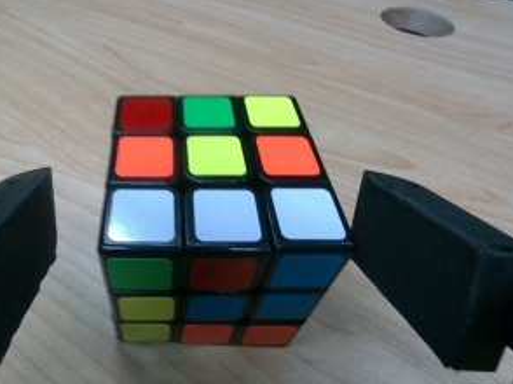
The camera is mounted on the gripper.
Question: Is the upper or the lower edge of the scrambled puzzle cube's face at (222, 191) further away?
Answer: The upper edge.

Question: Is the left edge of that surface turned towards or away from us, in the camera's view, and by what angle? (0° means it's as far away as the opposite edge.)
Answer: 10° towards us.

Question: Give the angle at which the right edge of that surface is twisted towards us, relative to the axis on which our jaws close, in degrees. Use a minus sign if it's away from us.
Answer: -1

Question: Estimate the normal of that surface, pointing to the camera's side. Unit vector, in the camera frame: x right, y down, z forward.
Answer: (0.21, -0.59, -0.78)

